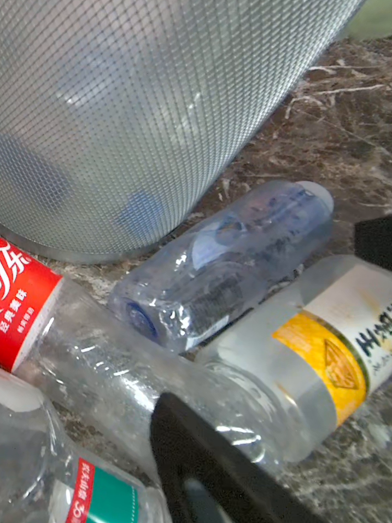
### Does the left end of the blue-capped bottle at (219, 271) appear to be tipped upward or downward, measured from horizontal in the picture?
Down

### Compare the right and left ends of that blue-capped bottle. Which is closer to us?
Left

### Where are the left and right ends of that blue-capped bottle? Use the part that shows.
(131, 336) and (327, 190)

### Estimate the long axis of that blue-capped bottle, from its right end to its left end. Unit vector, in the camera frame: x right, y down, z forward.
[-0.60, 0.48, -0.64]

